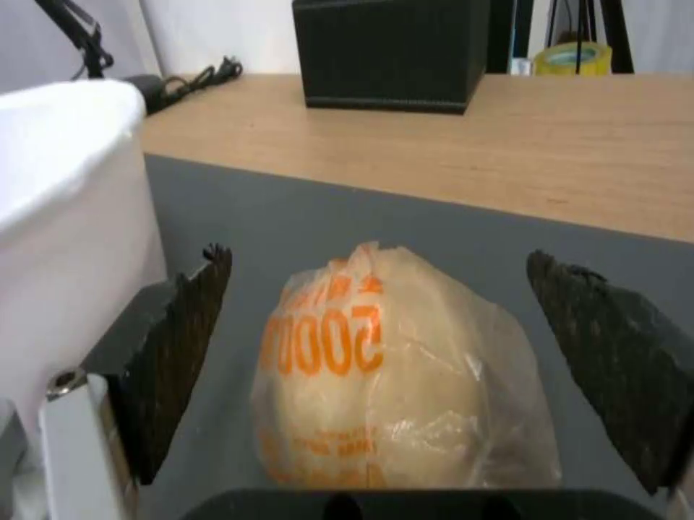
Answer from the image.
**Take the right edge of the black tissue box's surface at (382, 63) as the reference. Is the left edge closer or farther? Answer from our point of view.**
Farther

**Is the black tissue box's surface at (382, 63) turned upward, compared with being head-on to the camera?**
No

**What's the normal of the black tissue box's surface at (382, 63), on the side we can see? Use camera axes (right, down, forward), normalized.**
x=-0.42, y=0.56, z=-0.71

